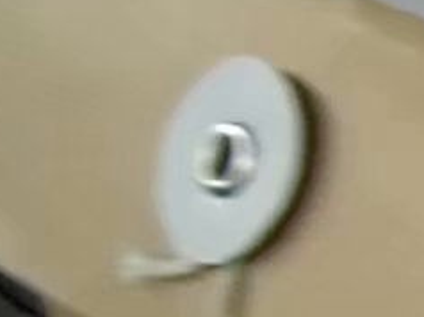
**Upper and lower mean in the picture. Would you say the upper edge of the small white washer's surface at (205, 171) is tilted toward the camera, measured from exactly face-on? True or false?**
False

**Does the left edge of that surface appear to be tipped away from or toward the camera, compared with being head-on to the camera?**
Away

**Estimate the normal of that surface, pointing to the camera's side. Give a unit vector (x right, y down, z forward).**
x=-0.83, y=-0.32, z=-0.47

